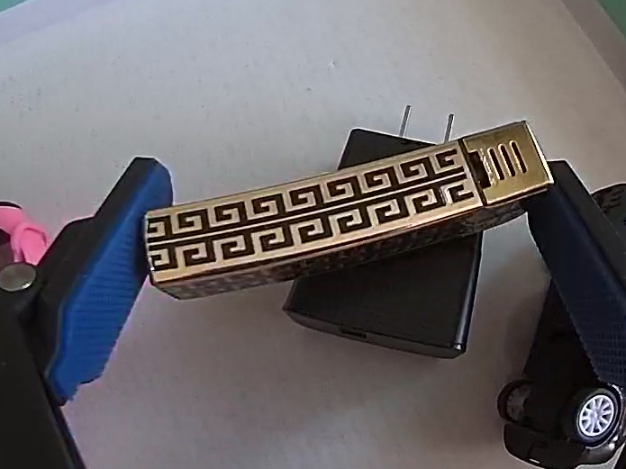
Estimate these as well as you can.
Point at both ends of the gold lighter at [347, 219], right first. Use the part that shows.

[544, 156] and [144, 263]

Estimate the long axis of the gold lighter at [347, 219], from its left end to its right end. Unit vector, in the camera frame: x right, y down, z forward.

x=0.97, y=-0.25, z=0.04

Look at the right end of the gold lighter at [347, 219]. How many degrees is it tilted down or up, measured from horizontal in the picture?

15° up

